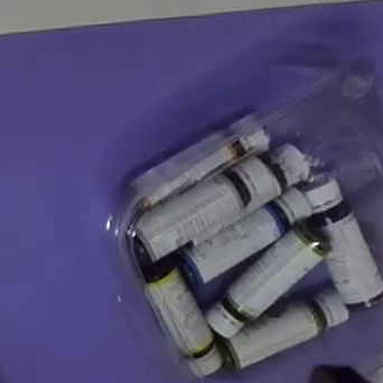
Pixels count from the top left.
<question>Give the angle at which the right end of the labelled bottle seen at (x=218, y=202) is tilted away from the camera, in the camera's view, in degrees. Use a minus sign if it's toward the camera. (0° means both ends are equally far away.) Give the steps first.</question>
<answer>Ends: right (x=305, y=156); left (x=137, y=244)
Axis, left to right (right, down, forward): (0.83, -0.44, 0.33)
Result: 21</answer>
